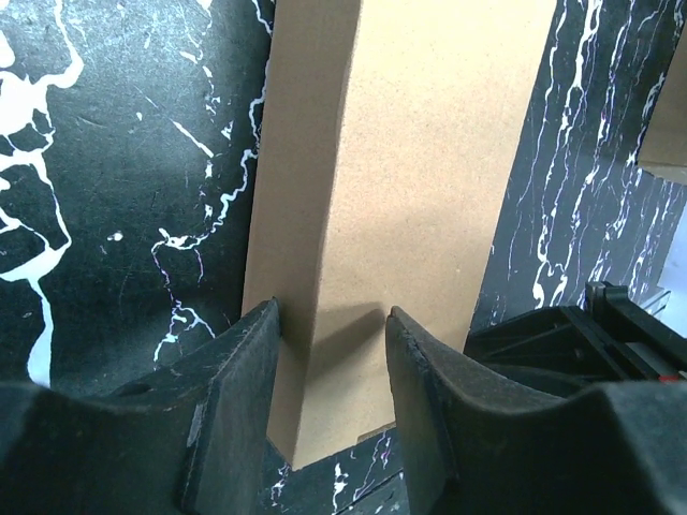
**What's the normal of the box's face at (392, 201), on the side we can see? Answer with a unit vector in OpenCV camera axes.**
x=0.60, y=0.30, z=-0.74

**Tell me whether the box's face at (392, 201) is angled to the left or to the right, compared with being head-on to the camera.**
to the right

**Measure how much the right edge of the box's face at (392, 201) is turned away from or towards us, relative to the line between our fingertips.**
away from us by 37°

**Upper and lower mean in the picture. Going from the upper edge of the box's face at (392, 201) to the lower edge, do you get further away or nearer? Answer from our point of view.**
further away

